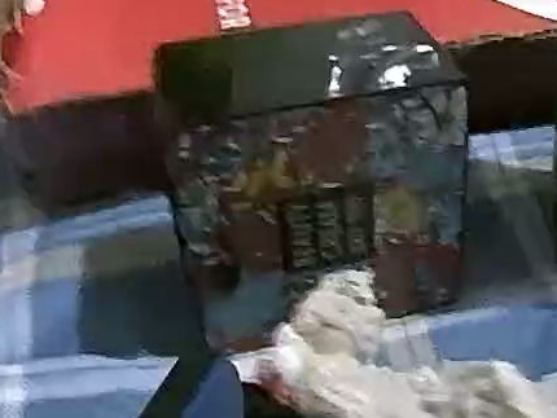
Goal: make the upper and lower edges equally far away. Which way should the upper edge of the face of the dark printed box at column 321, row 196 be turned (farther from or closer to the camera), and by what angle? Turn it farther from the camera by 35°
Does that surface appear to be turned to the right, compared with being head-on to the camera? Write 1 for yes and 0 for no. 1
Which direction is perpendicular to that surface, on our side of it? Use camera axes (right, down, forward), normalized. [0.18, 0.58, -0.80]
